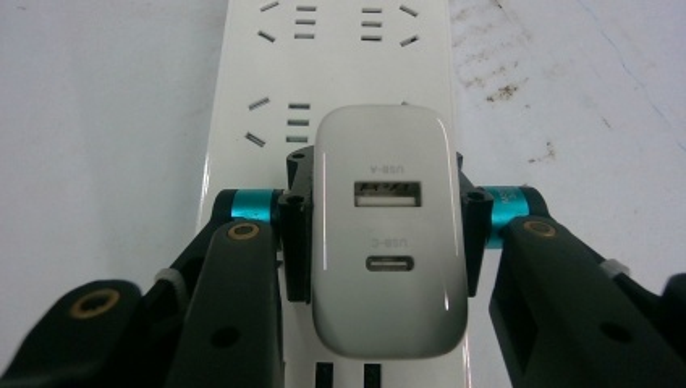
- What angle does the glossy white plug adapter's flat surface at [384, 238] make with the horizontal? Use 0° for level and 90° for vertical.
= 1 degree
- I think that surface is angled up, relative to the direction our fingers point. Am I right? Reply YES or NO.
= YES
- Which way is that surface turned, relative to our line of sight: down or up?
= up
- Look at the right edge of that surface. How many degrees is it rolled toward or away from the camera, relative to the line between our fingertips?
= toward the camera by 1 degree
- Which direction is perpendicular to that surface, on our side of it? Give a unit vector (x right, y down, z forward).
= (0.00, -0.27, -0.96)
